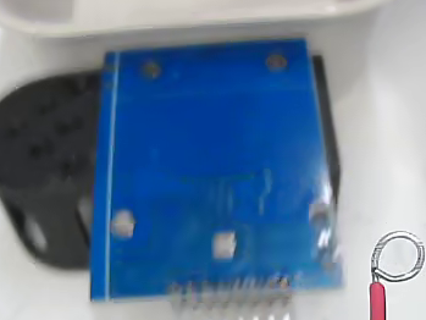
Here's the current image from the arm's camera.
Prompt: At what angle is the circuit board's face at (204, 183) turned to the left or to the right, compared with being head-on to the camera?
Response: 6° to the left

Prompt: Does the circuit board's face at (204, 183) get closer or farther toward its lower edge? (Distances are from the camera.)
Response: closer

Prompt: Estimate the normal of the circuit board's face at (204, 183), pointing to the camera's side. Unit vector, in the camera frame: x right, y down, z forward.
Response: (-0.07, -0.65, -0.76)

